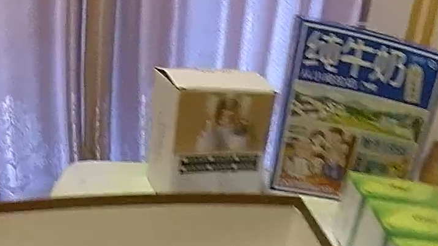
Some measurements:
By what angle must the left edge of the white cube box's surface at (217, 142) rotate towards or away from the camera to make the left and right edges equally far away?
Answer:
turn it away from the camera by 20°
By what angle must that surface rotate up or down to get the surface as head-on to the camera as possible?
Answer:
turn it up by 23°
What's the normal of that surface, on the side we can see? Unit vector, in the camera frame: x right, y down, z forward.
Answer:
[0.31, 0.33, -0.89]
